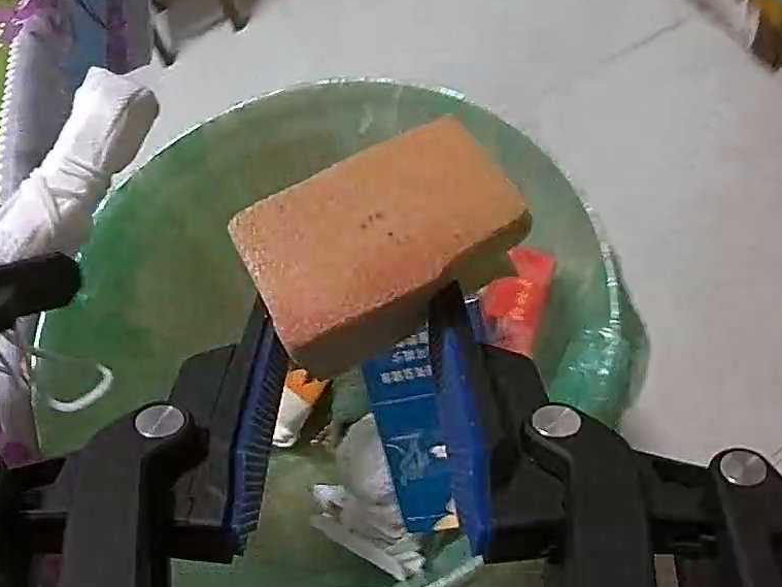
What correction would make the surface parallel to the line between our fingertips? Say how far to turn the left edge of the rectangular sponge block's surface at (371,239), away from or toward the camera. turn it 4° toward the camera
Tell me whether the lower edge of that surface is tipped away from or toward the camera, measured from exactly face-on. toward
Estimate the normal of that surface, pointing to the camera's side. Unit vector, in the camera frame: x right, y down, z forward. x=-0.03, y=-0.41, z=-0.91
